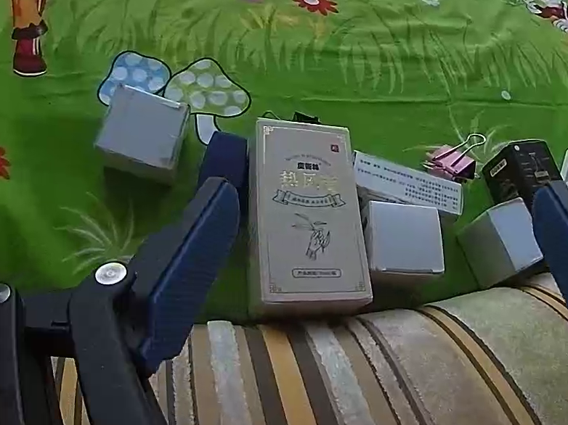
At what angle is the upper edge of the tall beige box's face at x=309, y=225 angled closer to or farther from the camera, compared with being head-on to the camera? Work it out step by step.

Normal (right, down, forward): x=0.22, y=-0.35, z=-0.91
Result: Farther from the camera by 20°

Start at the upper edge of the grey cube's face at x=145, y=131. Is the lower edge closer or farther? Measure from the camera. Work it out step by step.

Normal (right, down, forward): x=0.19, y=-0.27, z=-0.94
Result: Closer

